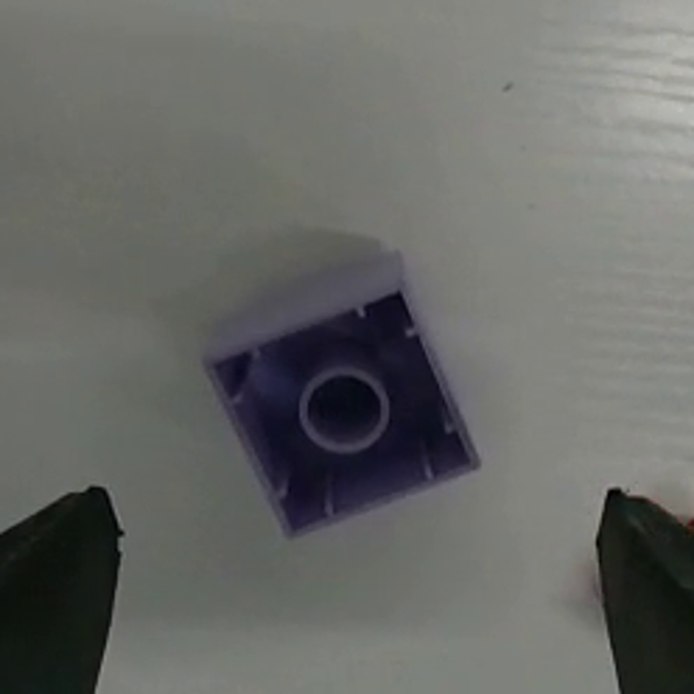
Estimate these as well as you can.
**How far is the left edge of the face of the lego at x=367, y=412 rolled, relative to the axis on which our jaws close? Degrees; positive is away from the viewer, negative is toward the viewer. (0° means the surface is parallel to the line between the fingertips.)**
-1

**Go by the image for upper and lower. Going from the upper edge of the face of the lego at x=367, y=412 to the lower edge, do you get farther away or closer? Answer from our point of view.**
farther away

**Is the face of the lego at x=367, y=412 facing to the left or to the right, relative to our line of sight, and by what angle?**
0 degrees

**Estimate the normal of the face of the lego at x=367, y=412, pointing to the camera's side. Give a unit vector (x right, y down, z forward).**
x=-0.02, y=0.31, z=-0.95

